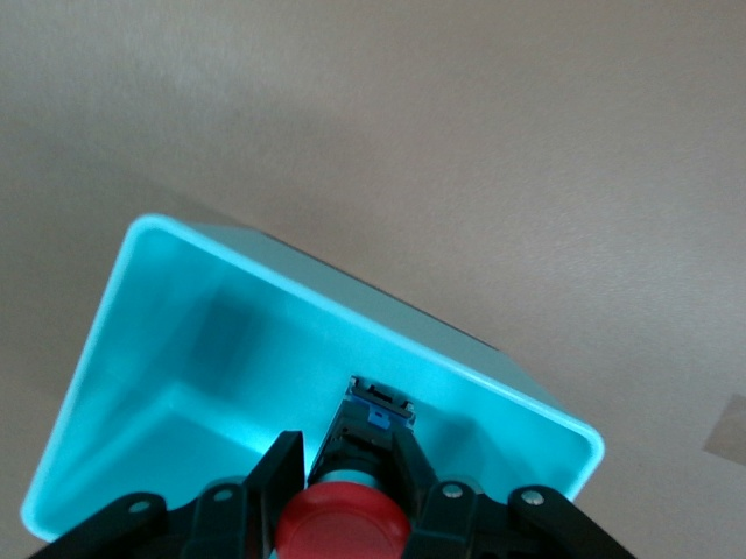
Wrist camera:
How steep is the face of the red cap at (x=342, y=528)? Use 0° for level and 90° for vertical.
25 degrees
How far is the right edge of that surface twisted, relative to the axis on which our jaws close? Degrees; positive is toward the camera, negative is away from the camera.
-3
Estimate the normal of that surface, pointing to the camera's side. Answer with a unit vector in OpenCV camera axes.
x=0.03, y=-0.23, z=-0.97
